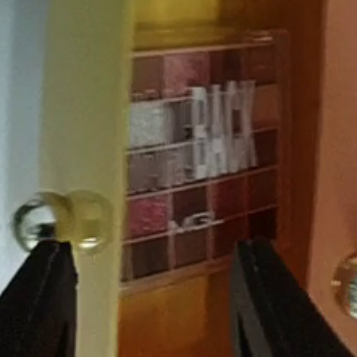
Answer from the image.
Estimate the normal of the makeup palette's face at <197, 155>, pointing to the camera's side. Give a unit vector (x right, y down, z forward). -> [0.48, 0.23, -0.85]
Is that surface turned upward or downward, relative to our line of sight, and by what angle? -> 13 degrees down
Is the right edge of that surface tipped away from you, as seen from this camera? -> yes
